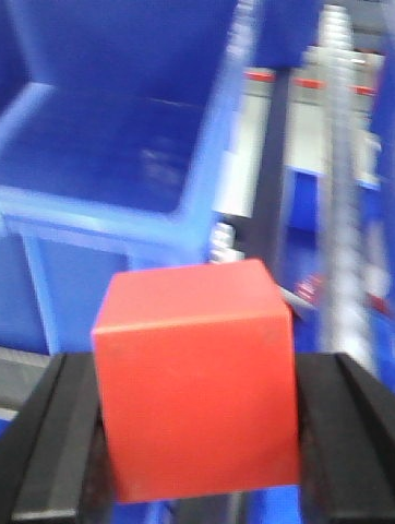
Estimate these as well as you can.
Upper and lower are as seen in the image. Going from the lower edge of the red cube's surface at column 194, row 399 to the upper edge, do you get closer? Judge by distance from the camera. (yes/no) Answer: Yes.
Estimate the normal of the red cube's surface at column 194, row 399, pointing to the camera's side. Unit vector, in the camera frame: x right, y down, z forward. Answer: x=0.05, y=0.44, z=-0.90
